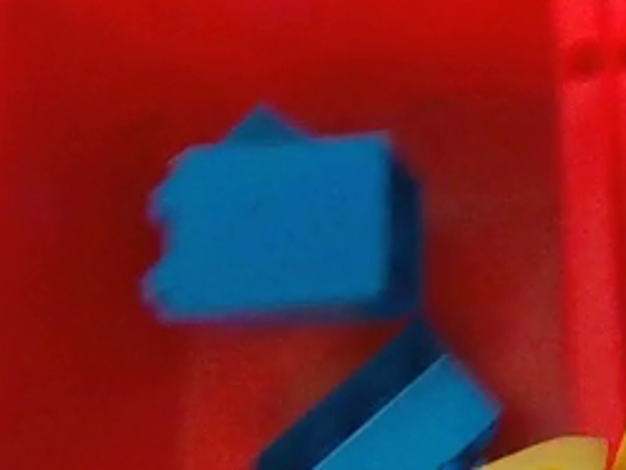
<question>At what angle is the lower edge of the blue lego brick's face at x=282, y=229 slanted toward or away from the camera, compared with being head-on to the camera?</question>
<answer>13 degrees toward</answer>
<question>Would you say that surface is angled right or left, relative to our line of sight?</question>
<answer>left</answer>
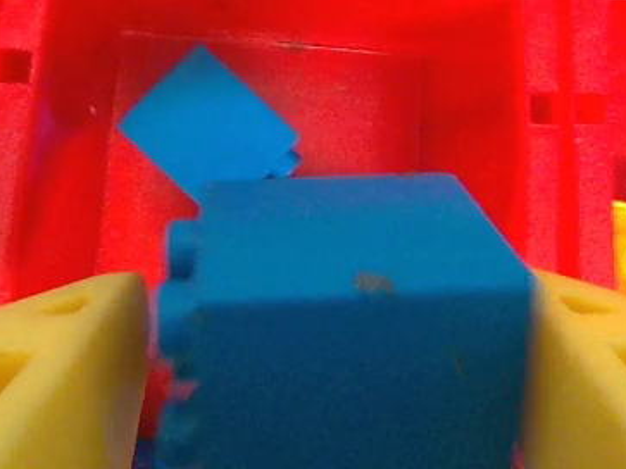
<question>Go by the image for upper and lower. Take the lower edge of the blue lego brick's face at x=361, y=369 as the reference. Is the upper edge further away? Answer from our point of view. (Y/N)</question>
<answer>N</answer>
